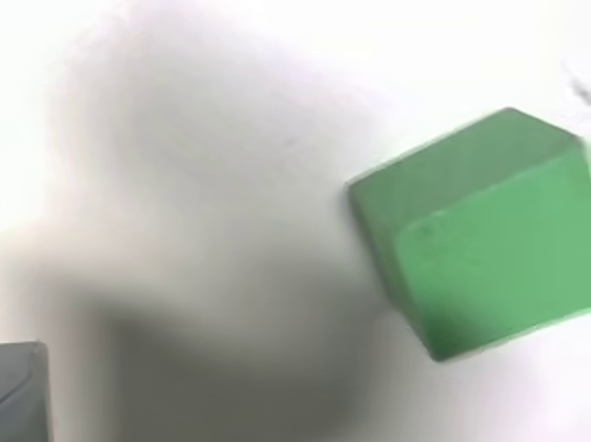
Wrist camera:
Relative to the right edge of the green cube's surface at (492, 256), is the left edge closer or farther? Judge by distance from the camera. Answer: closer
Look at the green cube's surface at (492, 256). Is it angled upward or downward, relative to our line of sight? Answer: down
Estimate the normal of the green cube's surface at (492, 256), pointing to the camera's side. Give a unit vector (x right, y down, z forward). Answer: [0.11, 0.29, -0.95]
